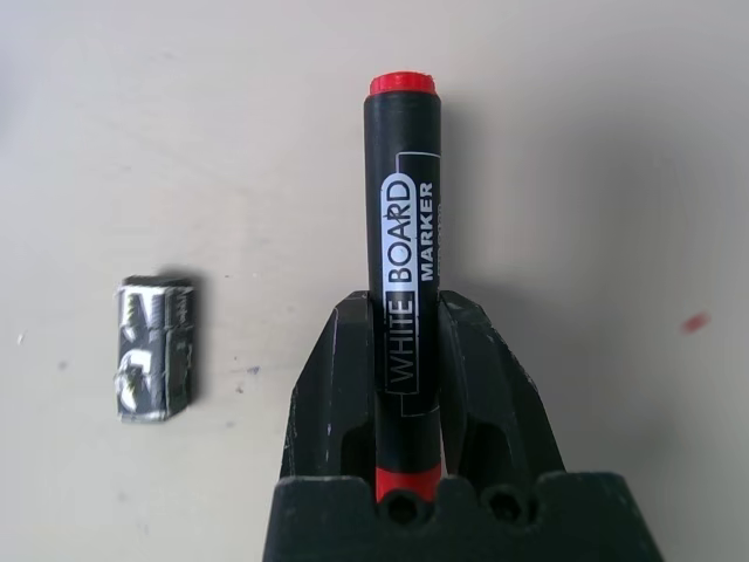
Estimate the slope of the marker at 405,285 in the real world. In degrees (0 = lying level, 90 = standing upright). 6 deg
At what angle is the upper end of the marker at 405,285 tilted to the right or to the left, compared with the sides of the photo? left by 1 deg
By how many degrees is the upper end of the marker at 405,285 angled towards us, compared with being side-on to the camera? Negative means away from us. 7
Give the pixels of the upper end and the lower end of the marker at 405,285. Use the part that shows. 401,72 and 407,501
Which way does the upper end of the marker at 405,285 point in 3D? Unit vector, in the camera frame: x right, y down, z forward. (-0.02, -1.00, -0.09)
